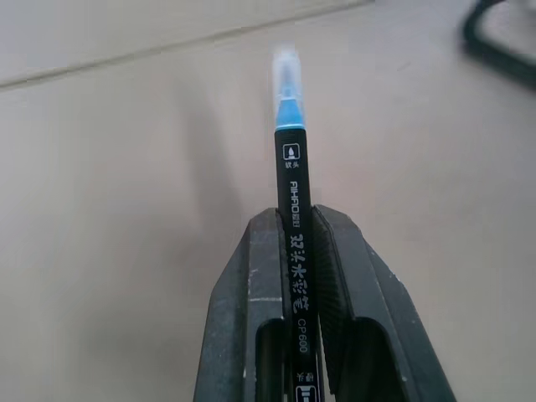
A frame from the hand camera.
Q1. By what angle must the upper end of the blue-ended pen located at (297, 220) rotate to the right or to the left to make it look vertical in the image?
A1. turn it 4° to the right

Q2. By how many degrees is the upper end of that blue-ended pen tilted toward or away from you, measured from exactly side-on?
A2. 17° away from me

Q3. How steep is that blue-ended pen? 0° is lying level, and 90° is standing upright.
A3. 14°

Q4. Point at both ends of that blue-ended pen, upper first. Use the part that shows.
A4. (284, 50) and (310, 401)

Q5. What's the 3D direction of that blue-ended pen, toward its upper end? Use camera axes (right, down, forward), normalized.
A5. x=-0.05, y=-0.95, z=0.30

